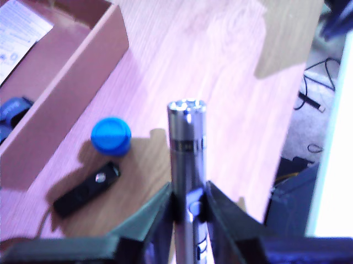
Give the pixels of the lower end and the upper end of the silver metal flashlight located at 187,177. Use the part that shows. 191,263 and 184,99
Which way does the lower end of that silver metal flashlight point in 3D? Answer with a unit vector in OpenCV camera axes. x=0.05, y=0.93, z=0.36
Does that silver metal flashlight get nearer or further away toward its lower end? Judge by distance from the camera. further away
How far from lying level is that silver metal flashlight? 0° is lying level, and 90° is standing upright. 40 deg
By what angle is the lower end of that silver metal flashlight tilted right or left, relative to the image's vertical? 2 deg right
